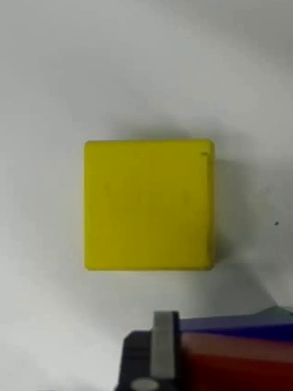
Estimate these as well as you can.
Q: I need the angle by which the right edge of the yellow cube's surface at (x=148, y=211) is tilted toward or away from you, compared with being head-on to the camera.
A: toward by 6°
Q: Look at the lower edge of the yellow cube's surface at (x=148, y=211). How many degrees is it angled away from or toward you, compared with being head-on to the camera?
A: toward by 4°
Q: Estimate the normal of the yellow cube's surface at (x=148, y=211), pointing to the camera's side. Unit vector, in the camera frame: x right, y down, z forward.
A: [-0.10, -0.10, -0.99]
